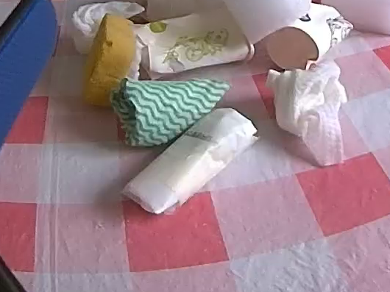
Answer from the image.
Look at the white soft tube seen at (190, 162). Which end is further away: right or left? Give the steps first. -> Ends: right (243, 114); left (135, 207)
Axis, left to right (right, down, forward): x=0.68, y=-0.63, z=0.37
Result: Right.
